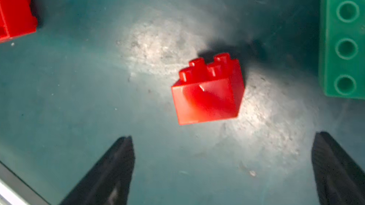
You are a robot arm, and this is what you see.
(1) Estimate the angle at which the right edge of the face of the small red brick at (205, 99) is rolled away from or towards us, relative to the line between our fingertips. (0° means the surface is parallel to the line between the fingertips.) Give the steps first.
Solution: Normal (right, down, forward): (-0.26, 0.46, -0.85)
Line between the fingertips: (0.99, 0.01, -0.11)
Result: Towards us by 9°.
